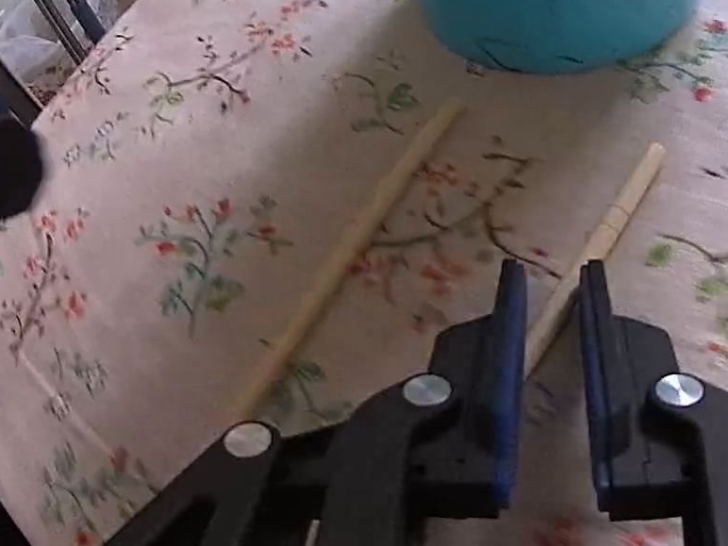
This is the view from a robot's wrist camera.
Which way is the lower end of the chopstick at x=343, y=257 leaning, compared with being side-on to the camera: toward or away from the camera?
Toward.

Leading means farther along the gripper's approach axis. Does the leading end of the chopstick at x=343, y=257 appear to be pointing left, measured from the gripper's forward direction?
No.

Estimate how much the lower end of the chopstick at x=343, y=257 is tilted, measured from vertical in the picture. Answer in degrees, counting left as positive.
34

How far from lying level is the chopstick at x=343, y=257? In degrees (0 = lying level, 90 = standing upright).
0 deg.

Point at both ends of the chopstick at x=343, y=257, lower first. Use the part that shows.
x=239, y=419 and x=456, y=97

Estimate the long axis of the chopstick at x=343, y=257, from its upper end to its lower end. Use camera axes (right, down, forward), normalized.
x=-0.55, y=0.82, z=-0.18

